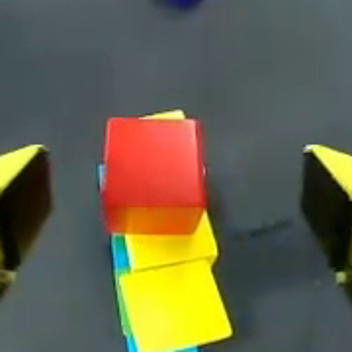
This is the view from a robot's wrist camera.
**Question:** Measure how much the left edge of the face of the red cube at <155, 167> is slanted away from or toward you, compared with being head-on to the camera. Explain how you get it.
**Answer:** Normal (right, down, forward): [0.05, -0.40, -0.92]
Result: toward me by 1°

